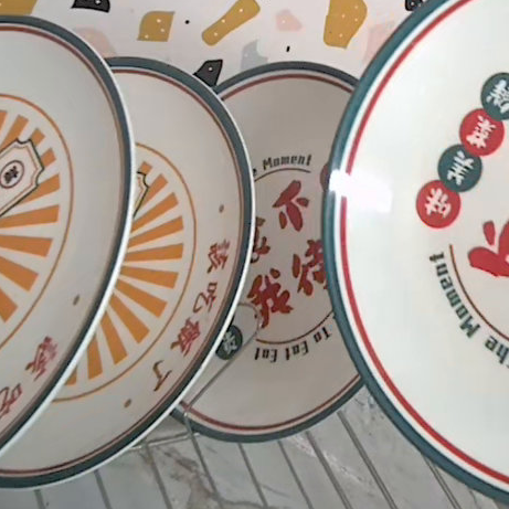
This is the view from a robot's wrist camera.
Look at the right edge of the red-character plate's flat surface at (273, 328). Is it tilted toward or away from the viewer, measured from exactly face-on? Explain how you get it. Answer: Normal (right, down, forward): x=-0.36, y=-0.26, z=-0.89
Result: toward
